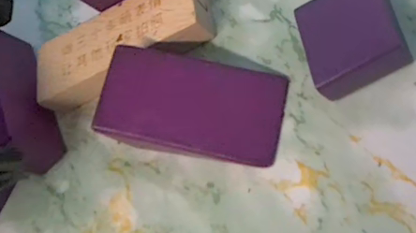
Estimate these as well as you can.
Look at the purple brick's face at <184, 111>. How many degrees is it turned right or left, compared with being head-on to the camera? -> left by 15 deg
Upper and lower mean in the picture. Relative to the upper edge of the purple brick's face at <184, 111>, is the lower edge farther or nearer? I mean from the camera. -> nearer
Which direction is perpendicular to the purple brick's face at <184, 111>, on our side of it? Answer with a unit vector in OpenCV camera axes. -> [-0.21, -0.23, -0.95]
